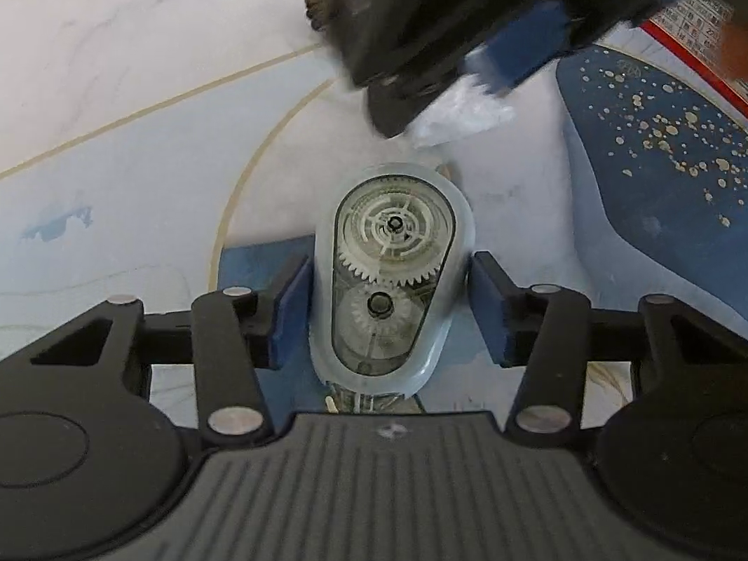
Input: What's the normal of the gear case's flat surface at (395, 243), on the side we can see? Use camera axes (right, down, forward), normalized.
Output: [-0.07, -0.29, -0.96]
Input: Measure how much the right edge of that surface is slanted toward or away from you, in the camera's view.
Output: 2 deg toward
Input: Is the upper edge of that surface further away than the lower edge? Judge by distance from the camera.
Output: yes
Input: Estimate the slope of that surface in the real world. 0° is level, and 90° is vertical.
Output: 9 deg
